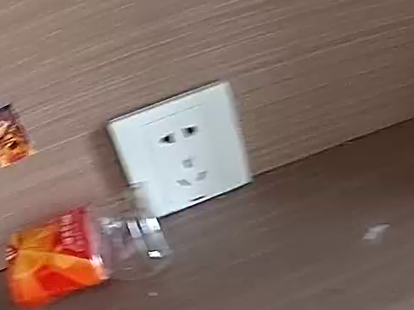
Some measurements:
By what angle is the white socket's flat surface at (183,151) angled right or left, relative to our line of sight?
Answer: Right by 15°.
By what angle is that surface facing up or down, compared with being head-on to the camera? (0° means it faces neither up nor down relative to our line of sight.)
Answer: Down by 23°.
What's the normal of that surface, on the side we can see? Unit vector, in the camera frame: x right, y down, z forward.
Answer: x=0.28, y=0.39, z=-0.88
